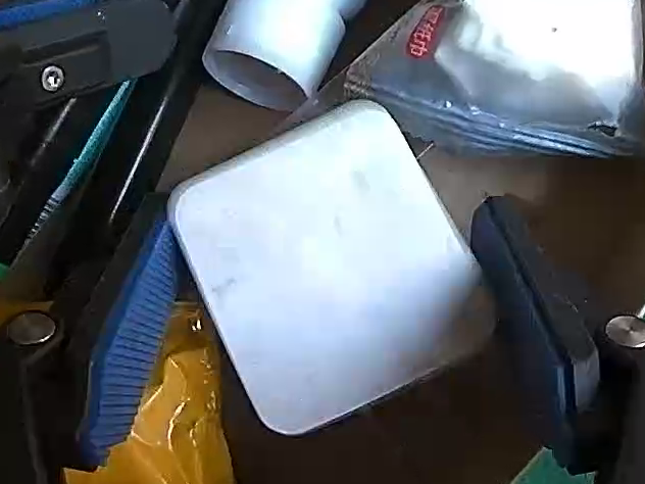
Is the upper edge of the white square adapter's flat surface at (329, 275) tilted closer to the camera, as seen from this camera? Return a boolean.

false

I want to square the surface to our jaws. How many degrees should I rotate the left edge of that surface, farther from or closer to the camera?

0 degrees

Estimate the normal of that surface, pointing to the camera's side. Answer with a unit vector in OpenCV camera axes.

x=0.01, y=-0.24, z=-0.97

